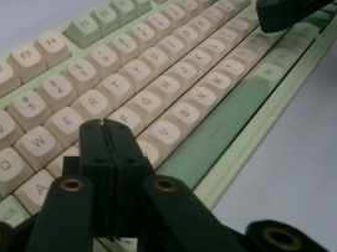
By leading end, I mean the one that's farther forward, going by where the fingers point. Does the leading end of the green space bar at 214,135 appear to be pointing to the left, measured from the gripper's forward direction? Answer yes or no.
no
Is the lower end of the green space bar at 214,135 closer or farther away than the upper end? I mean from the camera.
closer
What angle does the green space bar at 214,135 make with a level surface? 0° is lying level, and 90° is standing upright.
0°
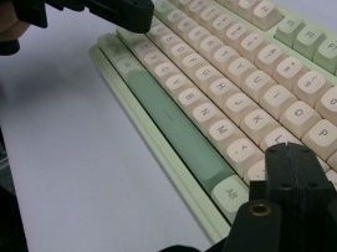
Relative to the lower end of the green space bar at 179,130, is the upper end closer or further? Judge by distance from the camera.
further
